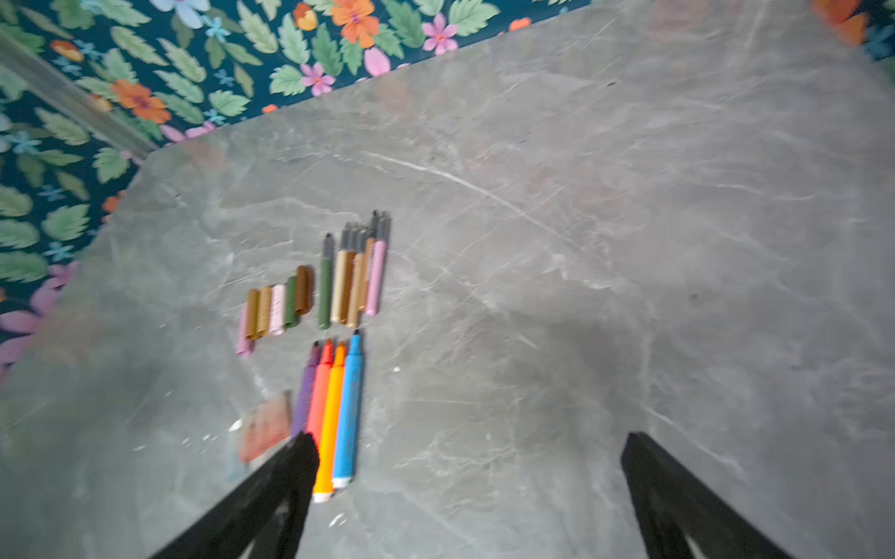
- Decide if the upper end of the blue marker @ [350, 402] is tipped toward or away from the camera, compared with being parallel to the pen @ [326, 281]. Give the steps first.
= Ends: upper [357, 330]; lower [341, 488]
Axis, lower to upper (right, down, forward): x=-0.03, y=-0.88, z=0.47
Other ends: upper [328, 233]; lower [324, 329]
Other axis, lower to upper: x=-0.19, y=-0.81, z=0.56
Result: Toward.
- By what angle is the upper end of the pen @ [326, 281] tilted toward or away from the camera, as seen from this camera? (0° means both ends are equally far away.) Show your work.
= Ends: upper [328, 233]; lower [324, 329]
Axis, lower to upper (right, down, forward): x=-0.19, y=-0.81, z=0.56
Result: Away by 37°.
